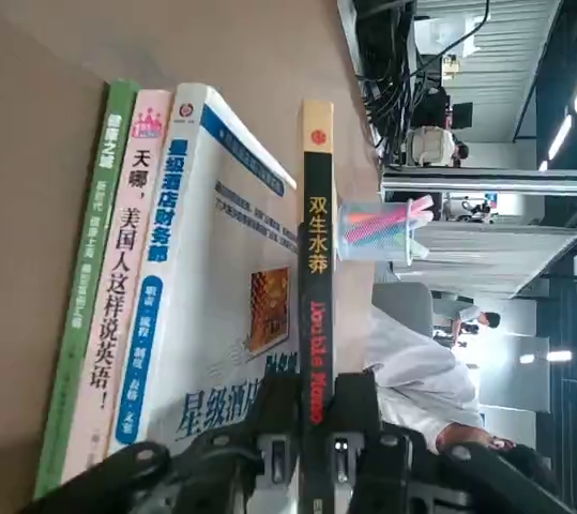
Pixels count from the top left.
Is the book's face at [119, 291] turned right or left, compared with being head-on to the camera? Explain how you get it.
Normal (right, down, forward): [-0.31, -0.19, -0.93]
Result: Left

